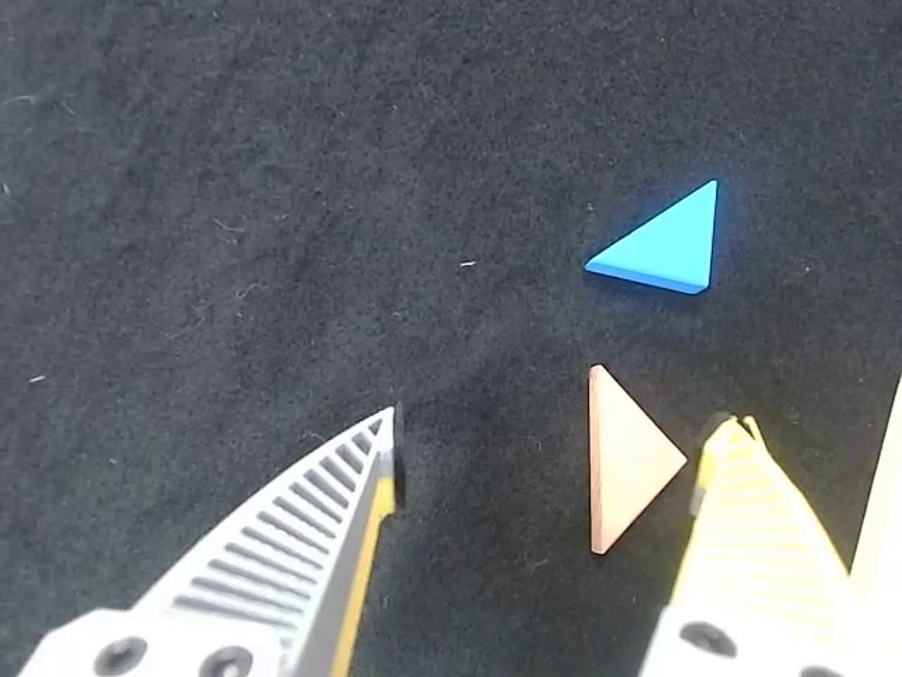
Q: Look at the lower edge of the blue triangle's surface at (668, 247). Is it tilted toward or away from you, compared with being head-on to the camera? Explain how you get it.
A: Normal (right, down, forward): x=0.08, y=-0.15, z=-0.98
Result: toward
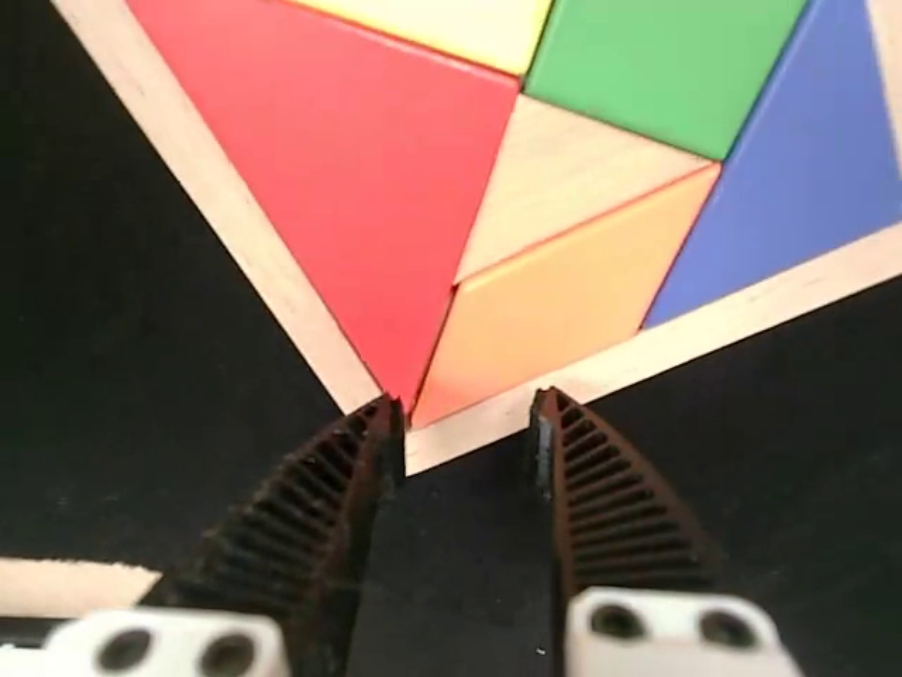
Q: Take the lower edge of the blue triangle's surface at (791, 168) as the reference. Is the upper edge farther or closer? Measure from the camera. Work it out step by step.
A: Normal (right, down, forward): x=0.01, y=0.48, z=-0.88
Result: closer
